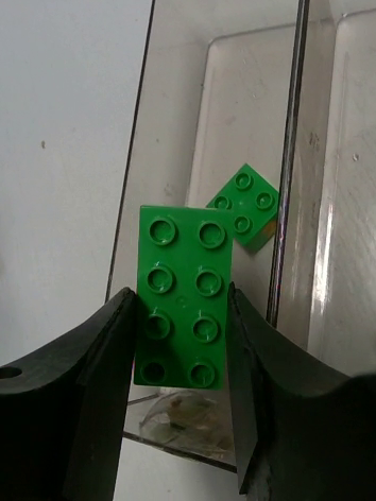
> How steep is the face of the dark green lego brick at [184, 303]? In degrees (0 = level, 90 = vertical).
28 degrees
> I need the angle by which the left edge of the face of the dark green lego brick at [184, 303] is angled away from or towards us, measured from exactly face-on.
away from us by 1 degree
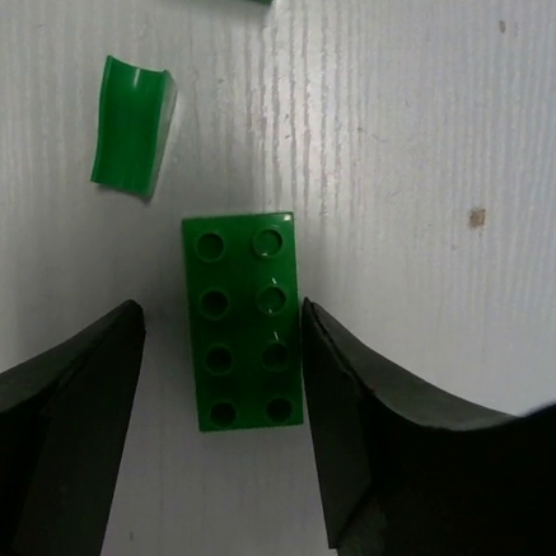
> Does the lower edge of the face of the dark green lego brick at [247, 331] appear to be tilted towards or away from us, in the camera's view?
away from us
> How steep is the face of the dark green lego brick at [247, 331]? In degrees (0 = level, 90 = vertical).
3 degrees
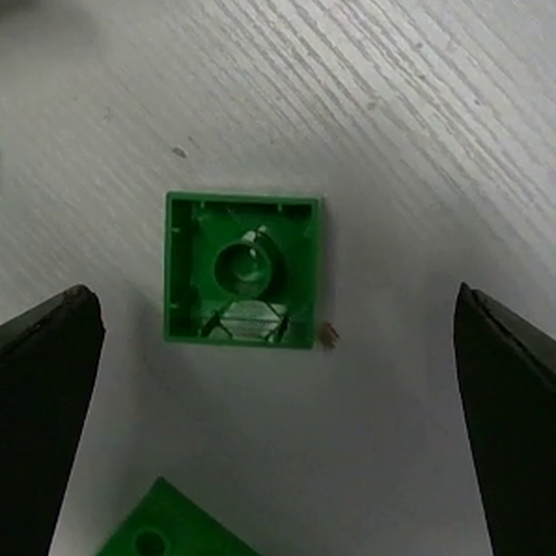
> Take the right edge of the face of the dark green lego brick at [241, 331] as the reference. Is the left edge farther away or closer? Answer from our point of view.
farther away
